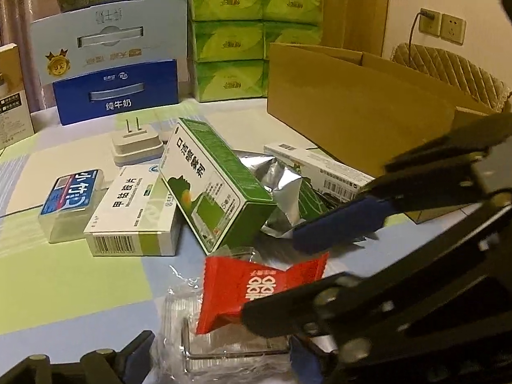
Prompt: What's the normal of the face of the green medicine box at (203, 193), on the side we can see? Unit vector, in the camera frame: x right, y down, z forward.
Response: [-0.69, -0.09, -0.72]

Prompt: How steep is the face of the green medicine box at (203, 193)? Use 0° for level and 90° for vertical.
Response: 66 degrees

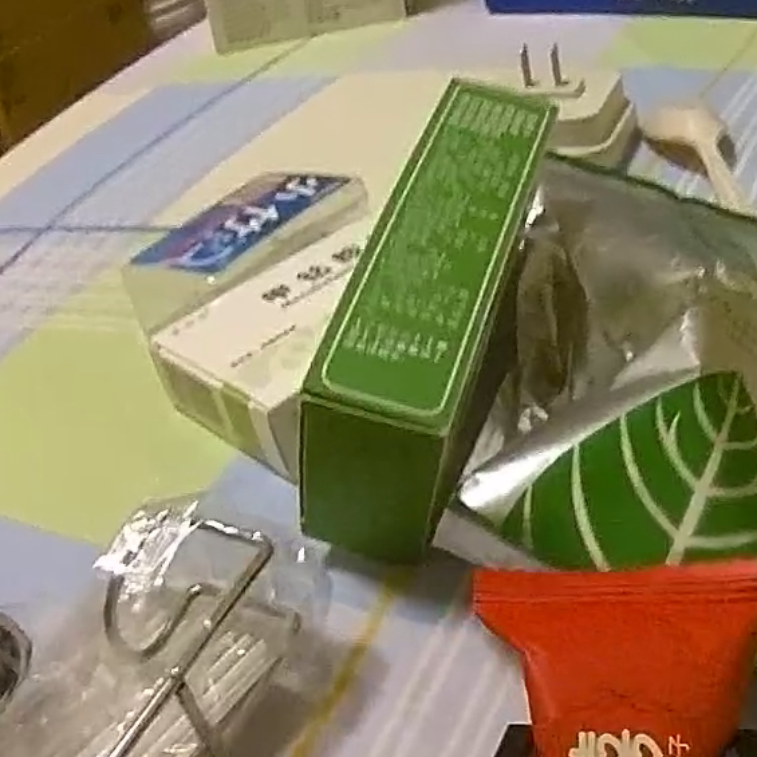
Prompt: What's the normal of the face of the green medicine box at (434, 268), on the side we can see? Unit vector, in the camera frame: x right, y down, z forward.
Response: [0.08, -0.61, -0.79]

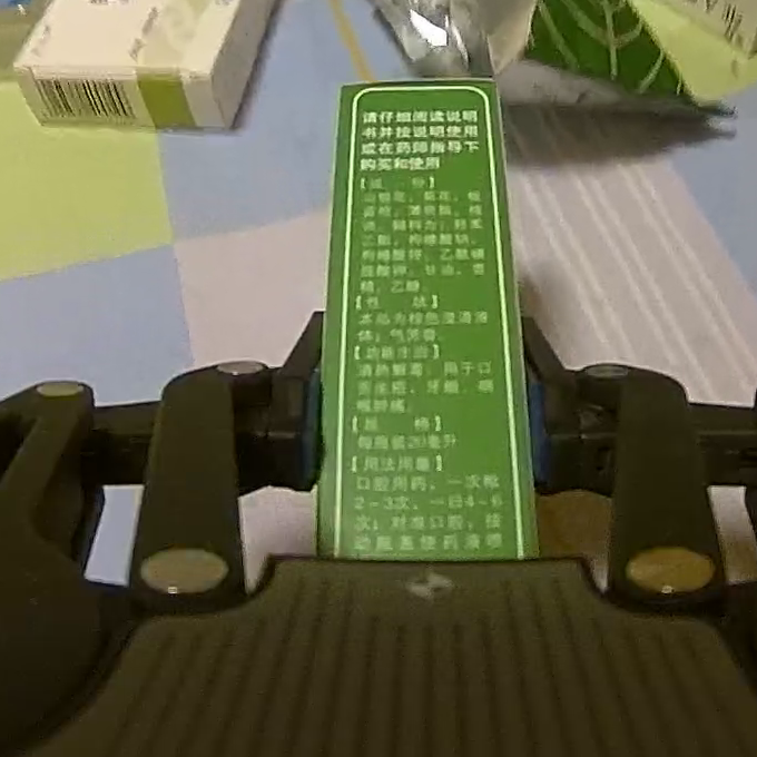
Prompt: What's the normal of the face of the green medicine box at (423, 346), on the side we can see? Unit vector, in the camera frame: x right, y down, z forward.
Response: [-0.10, -0.44, -0.89]

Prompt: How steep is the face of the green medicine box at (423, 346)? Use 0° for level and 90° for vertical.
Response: 3 degrees

